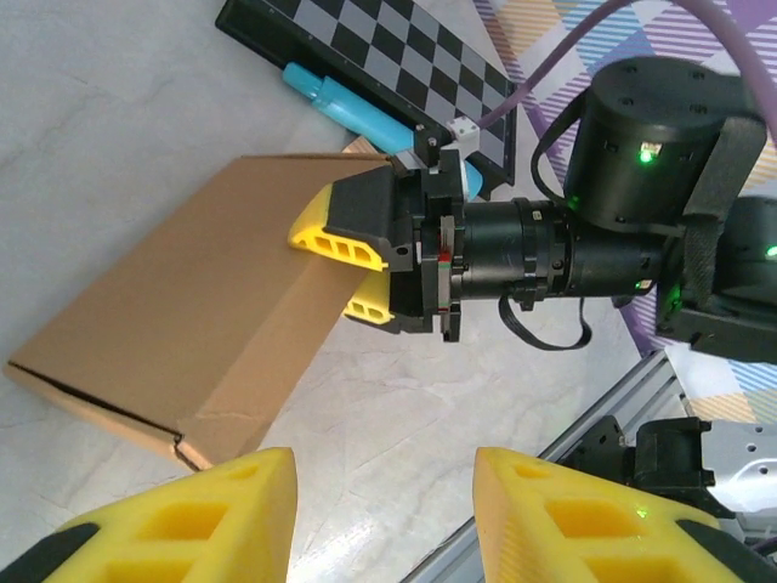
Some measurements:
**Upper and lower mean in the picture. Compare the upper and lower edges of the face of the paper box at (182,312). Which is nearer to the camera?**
the lower edge

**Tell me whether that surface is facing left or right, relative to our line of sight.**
left

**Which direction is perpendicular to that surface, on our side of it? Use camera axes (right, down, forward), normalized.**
[-0.19, -0.71, -0.68]

